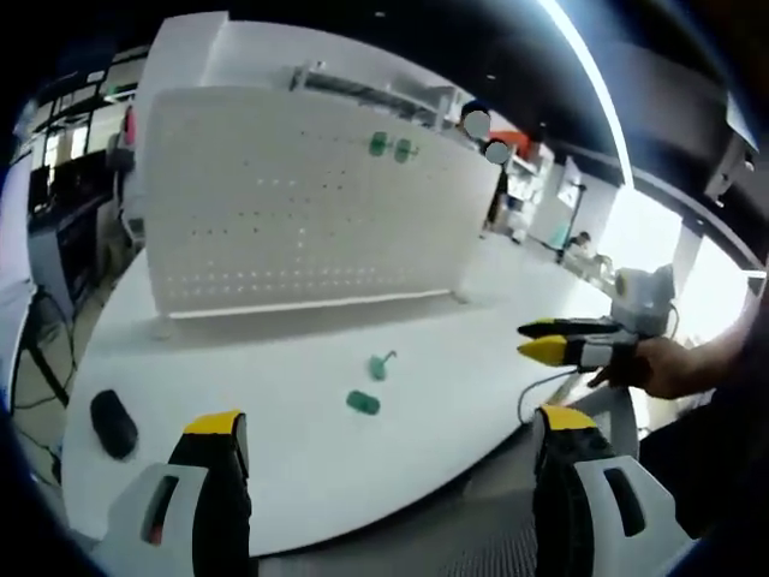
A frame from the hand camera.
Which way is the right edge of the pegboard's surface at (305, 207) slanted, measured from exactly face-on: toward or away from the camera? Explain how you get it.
Normal (right, down, forward): (0.49, 0.51, -0.71)
Result: Away
